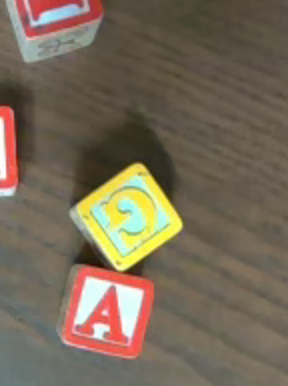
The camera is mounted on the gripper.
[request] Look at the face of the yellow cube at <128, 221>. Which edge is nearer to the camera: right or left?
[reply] The left edge.
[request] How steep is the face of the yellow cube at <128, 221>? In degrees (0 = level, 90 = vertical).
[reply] 1 degree.
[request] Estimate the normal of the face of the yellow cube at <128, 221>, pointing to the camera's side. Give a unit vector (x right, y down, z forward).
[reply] [0.20, -0.08, -0.98]
